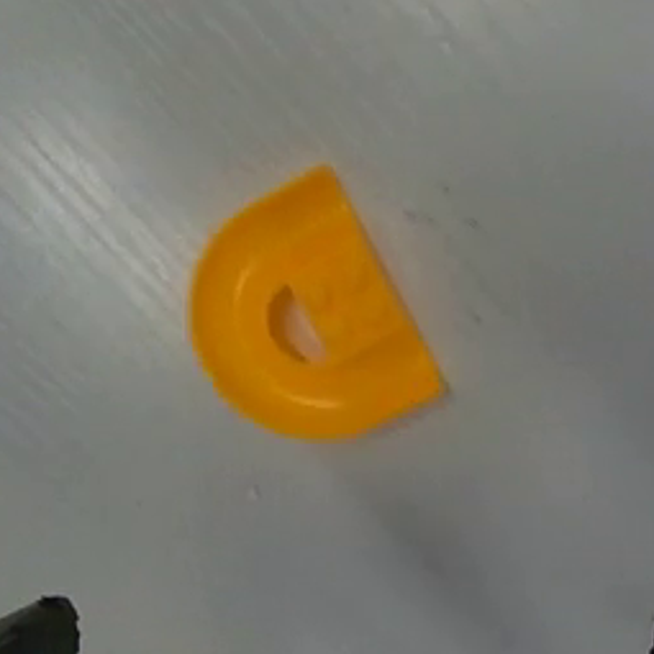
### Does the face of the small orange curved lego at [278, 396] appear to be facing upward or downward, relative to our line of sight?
Downward.

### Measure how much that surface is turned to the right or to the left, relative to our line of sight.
To the left by 12°.

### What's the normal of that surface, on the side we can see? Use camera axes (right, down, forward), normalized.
x=-0.15, y=0.22, z=-0.96

